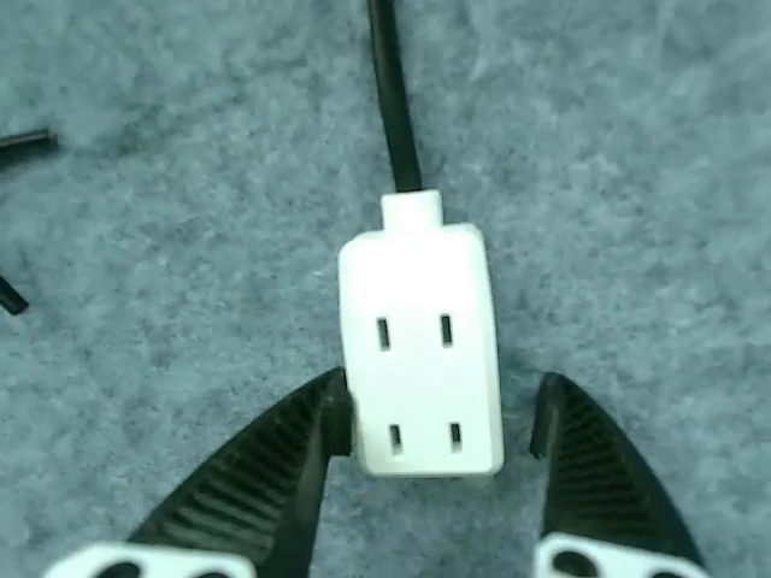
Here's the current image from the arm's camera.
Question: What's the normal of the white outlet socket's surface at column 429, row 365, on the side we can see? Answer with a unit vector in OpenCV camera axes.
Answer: (-0.11, 0.25, -0.96)

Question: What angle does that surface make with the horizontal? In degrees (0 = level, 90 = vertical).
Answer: 9 deg

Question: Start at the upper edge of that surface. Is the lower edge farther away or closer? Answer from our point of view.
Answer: Farther away

